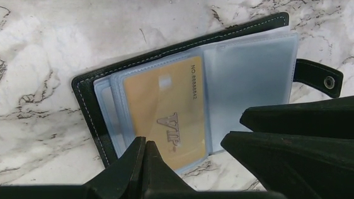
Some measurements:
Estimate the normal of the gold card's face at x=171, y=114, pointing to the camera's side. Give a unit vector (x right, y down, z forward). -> x=0.46, y=0.36, z=-0.81
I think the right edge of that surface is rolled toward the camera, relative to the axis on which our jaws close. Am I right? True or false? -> false
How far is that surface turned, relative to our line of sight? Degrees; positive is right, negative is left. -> 29
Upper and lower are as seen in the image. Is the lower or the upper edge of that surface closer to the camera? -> upper
